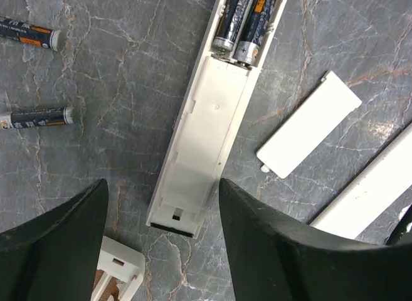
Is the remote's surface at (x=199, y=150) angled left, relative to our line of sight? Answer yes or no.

No

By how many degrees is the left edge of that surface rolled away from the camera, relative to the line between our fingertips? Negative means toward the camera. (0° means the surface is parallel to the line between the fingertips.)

-2

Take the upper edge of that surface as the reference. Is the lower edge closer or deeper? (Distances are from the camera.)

Deeper

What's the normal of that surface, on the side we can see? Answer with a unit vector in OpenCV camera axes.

x=0.19, y=0.23, z=-0.96

